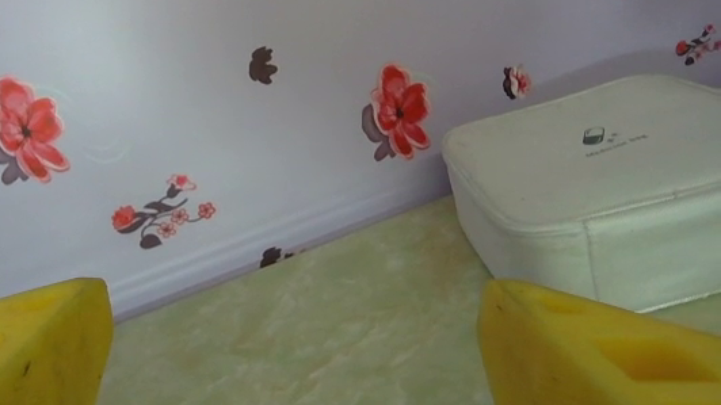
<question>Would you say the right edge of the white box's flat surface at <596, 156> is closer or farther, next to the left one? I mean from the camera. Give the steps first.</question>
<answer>Normal (right, down, forward): x=-0.25, y=-0.84, z=-0.48
Result: closer</answer>
